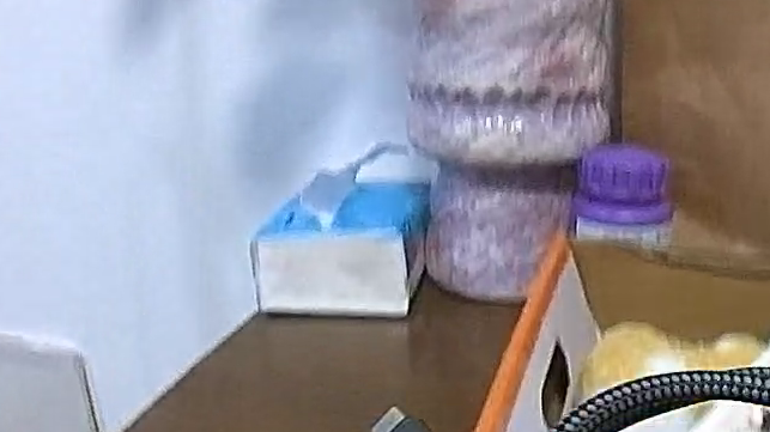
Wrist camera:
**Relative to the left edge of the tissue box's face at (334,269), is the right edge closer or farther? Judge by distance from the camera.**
closer

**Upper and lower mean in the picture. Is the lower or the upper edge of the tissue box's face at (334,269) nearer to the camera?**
upper

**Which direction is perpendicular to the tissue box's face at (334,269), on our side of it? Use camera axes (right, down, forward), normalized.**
(-0.20, 0.27, -0.94)

